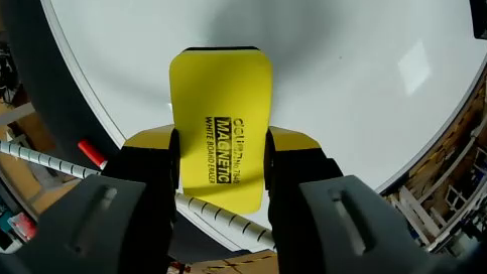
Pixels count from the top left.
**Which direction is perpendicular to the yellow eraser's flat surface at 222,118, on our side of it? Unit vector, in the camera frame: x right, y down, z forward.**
[0.07, 0.45, -0.89]

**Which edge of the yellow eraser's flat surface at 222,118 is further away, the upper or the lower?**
The lower edge.

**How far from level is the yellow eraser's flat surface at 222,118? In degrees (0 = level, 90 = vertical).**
5°.

